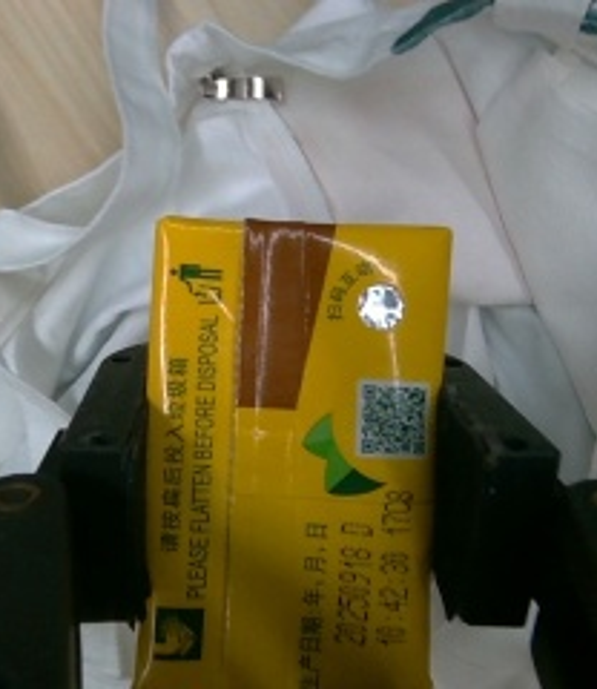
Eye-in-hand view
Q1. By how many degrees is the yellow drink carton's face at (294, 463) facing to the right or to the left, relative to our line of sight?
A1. Right by 7°

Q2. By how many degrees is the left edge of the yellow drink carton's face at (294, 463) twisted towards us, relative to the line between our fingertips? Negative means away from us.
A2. 0

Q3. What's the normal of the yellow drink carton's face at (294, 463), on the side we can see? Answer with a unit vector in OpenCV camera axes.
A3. [0.13, -0.05, -0.99]

